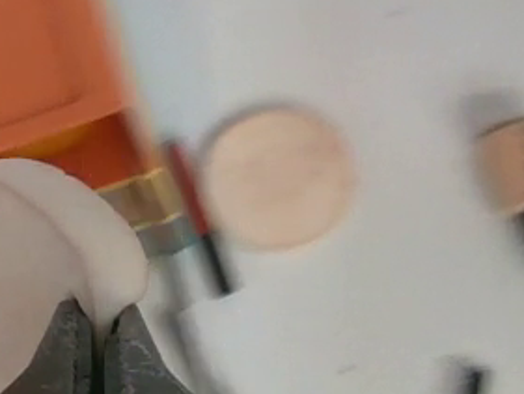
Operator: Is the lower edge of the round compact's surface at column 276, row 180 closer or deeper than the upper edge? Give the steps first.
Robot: Normal (right, down, forward): [-0.01, -0.30, -0.95]
Result: closer
